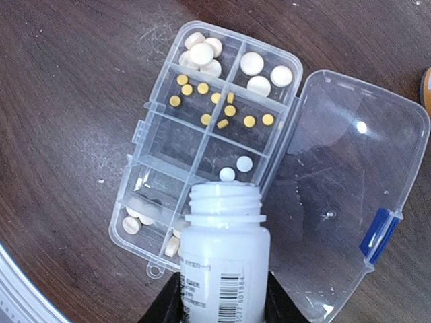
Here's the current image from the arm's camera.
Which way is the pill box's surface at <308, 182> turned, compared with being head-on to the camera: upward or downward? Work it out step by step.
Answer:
Normal (right, down, forward): (-0.05, 0.12, -0.99)
Result: Downward.
